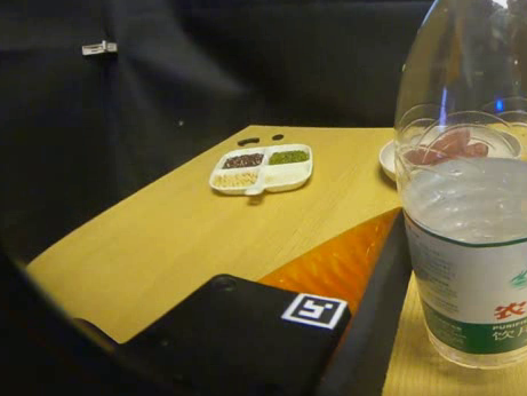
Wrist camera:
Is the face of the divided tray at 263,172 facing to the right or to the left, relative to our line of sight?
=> Left
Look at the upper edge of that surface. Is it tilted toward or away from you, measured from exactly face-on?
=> Away
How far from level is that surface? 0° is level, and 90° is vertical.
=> 3 degrees
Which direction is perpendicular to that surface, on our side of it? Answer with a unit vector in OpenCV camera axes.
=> x=-0.25, y=-0.81, z=-0.53
